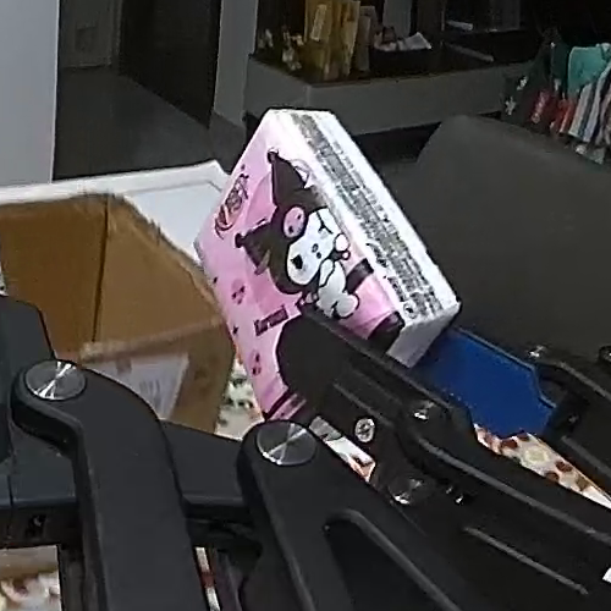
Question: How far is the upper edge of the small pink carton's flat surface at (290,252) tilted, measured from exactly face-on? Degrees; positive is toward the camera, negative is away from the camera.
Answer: -4

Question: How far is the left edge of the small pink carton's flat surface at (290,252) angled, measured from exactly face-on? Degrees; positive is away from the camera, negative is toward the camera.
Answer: 43

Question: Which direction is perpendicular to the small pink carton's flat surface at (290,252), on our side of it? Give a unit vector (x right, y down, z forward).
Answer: (-0.66, -0.01, -0.75)

